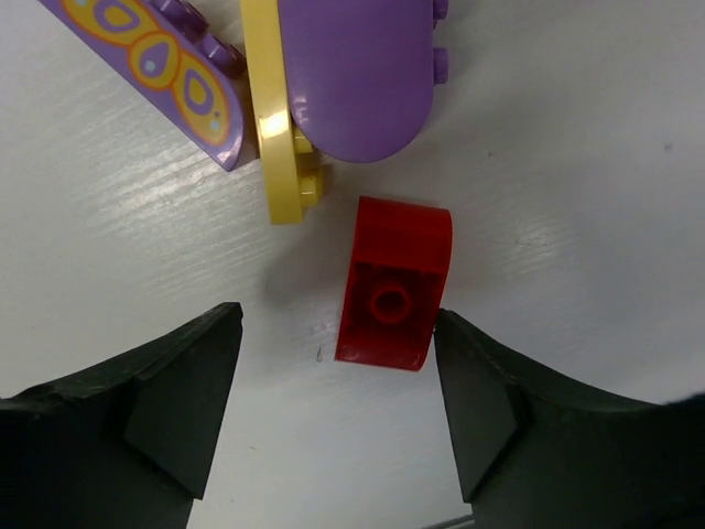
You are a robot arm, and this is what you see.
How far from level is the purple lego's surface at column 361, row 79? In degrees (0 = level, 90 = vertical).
0°
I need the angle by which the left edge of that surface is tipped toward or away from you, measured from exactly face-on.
0°
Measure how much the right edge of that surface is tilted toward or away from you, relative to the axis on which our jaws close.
0°
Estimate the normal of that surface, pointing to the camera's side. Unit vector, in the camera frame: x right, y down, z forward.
[-0.01, 0.34, -0.94]
